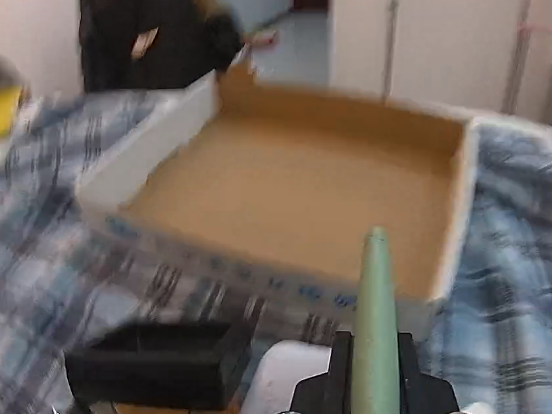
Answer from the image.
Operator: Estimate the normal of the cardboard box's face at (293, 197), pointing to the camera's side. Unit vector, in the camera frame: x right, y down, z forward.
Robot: (-0.09, -0.75, -0.65)
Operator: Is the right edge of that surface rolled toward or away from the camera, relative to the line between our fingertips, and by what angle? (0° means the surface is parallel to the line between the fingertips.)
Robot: away from the camera by 3°
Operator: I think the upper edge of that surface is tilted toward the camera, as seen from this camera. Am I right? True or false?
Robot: false
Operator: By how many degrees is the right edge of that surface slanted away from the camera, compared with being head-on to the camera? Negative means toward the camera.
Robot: -5
